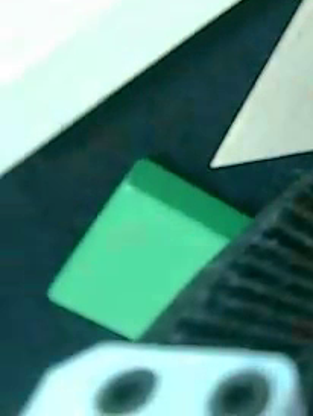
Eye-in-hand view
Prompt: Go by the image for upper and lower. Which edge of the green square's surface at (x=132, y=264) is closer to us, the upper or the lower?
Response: the upper edge

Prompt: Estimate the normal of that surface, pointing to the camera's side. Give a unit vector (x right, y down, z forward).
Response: (-0.37, 0.63, -0.68)

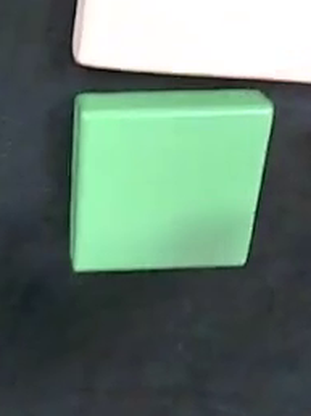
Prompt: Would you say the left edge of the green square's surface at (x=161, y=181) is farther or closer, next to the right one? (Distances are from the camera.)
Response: closer

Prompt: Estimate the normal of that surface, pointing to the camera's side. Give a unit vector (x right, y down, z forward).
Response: (0.22, 0.55, -0.81)

